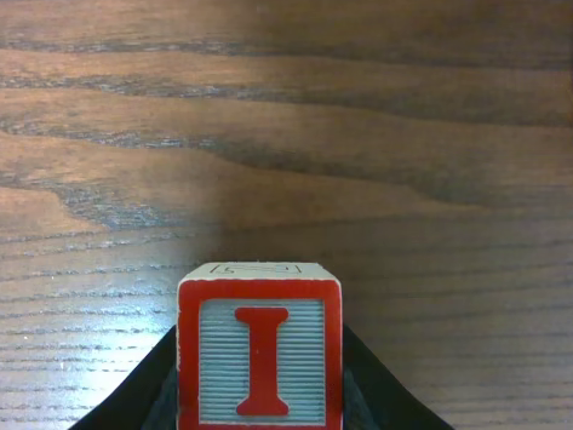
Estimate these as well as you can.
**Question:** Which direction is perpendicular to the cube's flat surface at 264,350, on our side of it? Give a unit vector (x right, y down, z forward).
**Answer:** (0.08, -0.01, -1.00)

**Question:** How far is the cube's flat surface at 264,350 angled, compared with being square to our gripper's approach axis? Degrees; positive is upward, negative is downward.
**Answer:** 26

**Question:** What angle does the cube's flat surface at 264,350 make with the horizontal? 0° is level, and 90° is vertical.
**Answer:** 5°

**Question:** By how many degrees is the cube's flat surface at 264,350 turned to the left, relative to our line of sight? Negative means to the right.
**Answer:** -1

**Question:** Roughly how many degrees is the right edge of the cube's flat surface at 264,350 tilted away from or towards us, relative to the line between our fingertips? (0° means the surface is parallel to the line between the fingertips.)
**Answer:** 0°

